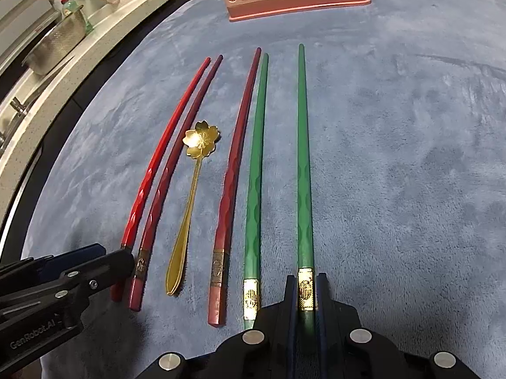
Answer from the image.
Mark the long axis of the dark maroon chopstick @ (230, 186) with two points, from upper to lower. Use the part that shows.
(259, 48) and (216, 327)
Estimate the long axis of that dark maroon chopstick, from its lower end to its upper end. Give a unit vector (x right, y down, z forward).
(0.08, -0.85, 0.52)
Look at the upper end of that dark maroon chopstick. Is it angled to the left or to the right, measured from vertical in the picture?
To the right
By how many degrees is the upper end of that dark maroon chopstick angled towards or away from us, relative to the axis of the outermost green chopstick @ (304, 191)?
0°
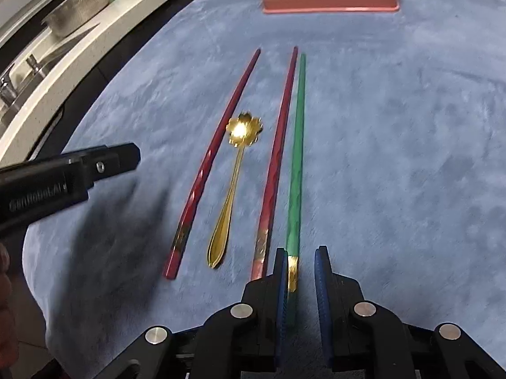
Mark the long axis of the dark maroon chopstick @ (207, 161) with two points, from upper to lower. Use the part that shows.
(259, 48) and (168, 279)
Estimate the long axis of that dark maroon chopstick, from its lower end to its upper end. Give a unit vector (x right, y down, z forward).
(0.25, -0.87, 0.42)
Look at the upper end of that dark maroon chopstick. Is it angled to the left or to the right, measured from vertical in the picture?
To the right
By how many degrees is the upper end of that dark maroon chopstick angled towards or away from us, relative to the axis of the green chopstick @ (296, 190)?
Towards us by 5°
